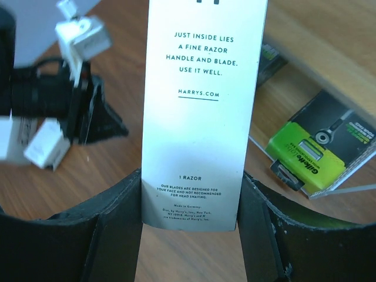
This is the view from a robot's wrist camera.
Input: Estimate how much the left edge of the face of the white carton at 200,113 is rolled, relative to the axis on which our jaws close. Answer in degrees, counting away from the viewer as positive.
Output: 0
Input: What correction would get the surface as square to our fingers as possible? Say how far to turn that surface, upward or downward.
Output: Turn it 40° downward
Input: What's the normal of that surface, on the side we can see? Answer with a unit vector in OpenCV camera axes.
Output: x=-0.01, y=0.16, z=-0.99
